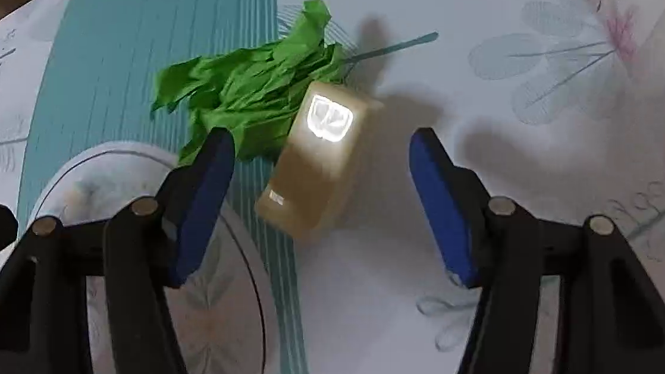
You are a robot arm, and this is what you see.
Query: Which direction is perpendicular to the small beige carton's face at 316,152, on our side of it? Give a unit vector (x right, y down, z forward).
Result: [-0.35, 0.19, -0.92]
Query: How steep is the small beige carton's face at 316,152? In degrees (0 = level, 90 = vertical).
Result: 23 degrees
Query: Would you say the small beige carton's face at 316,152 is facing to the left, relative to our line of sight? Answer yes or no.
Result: yes
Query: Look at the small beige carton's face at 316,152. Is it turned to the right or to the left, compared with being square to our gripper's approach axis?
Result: to the left
